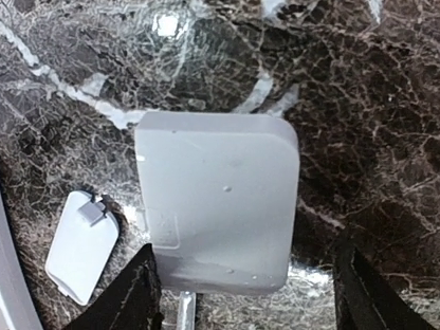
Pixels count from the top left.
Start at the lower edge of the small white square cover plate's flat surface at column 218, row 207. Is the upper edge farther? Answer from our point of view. no
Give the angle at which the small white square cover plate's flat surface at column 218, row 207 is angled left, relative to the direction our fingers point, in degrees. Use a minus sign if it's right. 3
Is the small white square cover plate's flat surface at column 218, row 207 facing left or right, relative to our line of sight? left
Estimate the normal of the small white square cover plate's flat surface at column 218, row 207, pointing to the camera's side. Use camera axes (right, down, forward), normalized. (-0.11, 0.49, -0.87)
